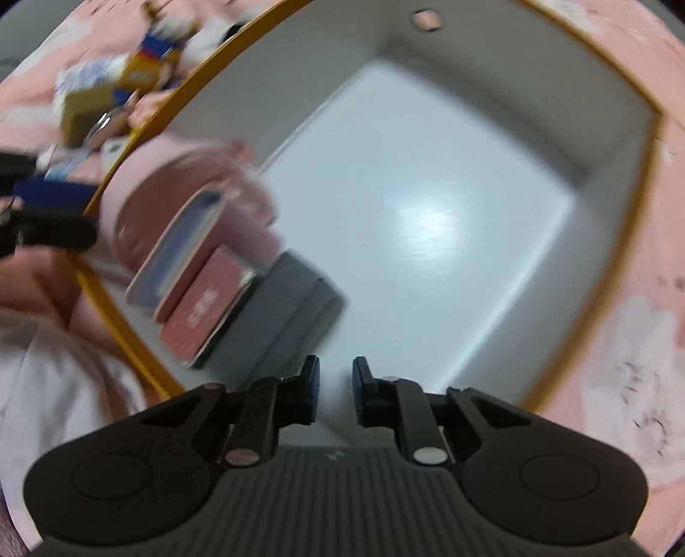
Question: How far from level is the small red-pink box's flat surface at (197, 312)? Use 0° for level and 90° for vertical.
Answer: 4°

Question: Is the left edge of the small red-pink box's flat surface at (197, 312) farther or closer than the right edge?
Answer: farther

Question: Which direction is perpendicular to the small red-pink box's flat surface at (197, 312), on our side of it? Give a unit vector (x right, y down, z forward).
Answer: [-0.13, -0.18, -0.98]

